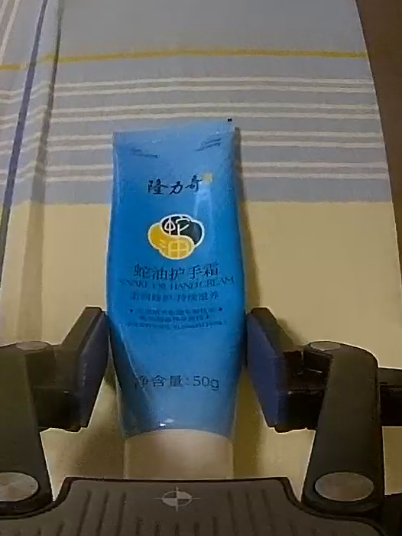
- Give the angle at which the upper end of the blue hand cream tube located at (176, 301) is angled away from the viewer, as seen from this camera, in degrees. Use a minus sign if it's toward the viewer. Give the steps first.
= Ends: upper (168, 122); lower (184, 479)
Axis, lower to upper (right, down, forward): [-0.06, -0.84, 0.54]
Result: 33
